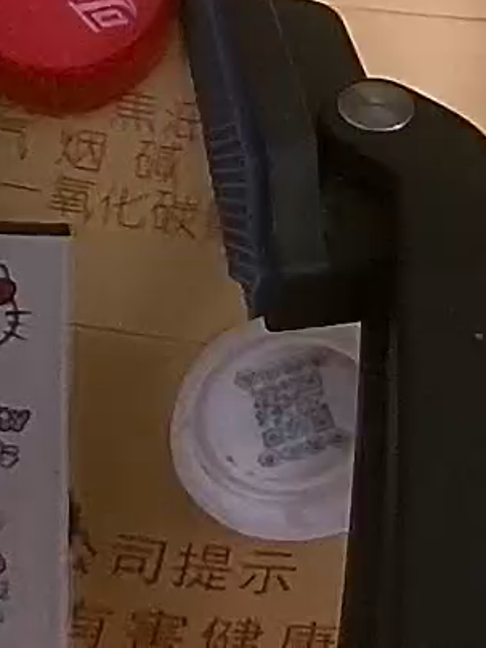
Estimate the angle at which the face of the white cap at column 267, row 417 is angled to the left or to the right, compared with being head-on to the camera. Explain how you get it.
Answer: Normal (right, down, forward): [0.37, 0.05, -0.93]
Result: To the right by 24 degrees.
